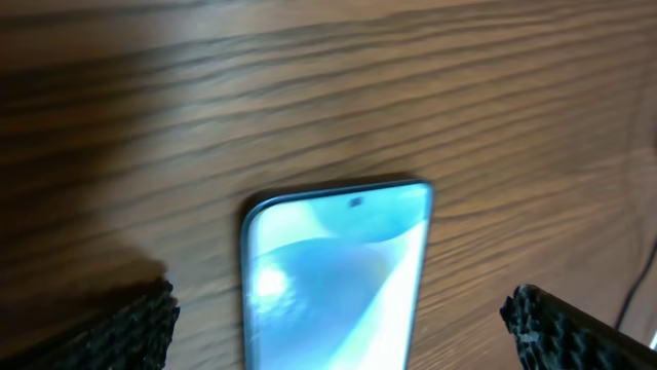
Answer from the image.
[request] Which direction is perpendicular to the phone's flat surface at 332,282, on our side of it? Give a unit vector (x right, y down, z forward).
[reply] [0.49, 0.27, -0.83]
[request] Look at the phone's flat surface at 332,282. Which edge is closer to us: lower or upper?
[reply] Upper
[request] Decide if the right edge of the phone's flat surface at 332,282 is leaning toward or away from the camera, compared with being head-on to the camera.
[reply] Away
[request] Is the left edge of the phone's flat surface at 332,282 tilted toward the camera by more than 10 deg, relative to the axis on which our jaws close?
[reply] Yes
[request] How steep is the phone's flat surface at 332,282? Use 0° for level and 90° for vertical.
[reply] 1 deg
